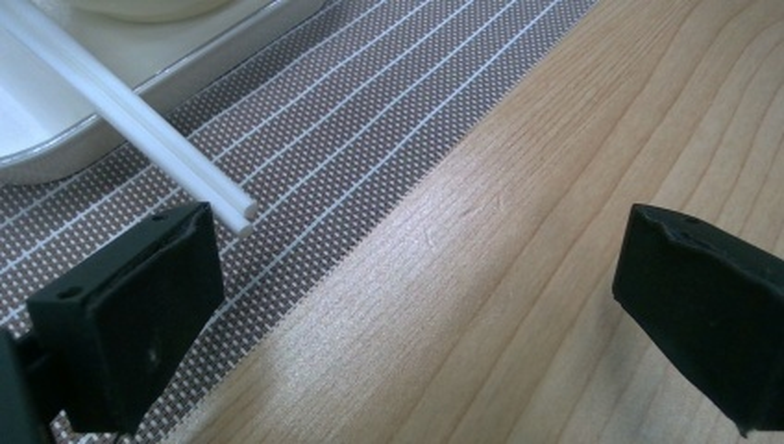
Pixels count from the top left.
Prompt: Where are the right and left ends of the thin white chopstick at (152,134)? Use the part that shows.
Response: (255,226) and (0,1)

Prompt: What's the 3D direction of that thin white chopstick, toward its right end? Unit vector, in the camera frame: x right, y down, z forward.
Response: (0.76, 0.59, -0.28)

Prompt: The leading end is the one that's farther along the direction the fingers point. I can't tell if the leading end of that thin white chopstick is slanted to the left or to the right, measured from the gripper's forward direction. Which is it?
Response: left

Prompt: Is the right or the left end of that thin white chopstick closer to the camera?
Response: right

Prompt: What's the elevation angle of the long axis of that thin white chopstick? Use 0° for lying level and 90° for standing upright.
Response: 1°

